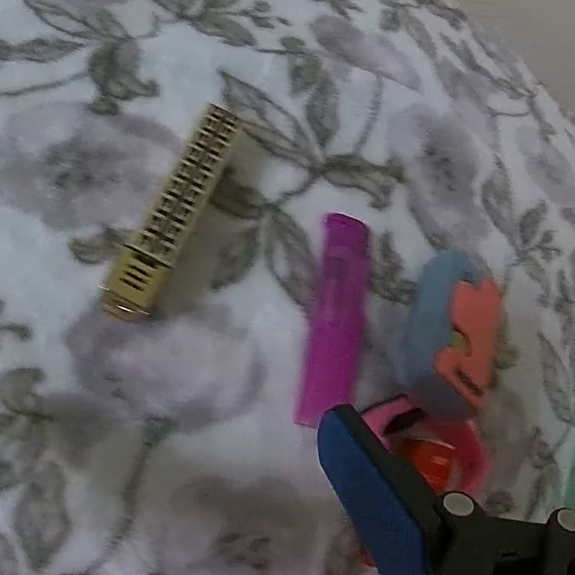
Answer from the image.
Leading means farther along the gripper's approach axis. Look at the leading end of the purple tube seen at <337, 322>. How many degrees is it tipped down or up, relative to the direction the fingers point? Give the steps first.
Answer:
Ends: upper <349, 214>; lower <318, 428>
Axis, lower to upper (right, down, forward): (0.15, -0.94, 0.30)
Fingers: (-0.32, -0.28, 0.91)
Result: Up by 60°.
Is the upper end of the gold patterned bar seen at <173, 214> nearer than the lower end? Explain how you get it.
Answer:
Ends: upper <228, 111>; lower <119, 319>
Axis, lower to upper (right, down, forward): (0.34, -0.86, 0.39)
Result: Nope.
